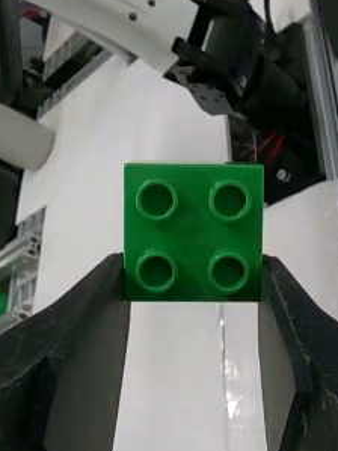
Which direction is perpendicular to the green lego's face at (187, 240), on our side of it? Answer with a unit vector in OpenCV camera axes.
[-0.07, 0.11, -0.99]
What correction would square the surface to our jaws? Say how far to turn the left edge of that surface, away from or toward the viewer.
turn it away from the viewer by 1°
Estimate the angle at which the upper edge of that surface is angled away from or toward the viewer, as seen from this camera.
toward by 8°
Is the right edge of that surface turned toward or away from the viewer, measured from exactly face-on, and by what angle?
toward by 2°
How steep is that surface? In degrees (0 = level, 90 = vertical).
54°
